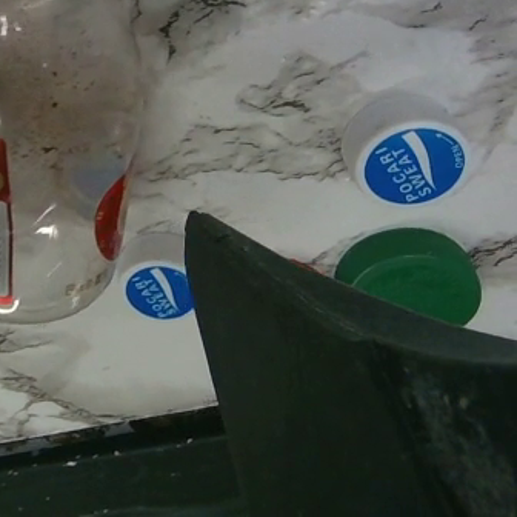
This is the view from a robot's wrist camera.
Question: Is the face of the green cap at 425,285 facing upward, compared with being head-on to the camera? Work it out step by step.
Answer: Normal (right, down, forward): [0.07, 0.59, -0.81]
Result: No

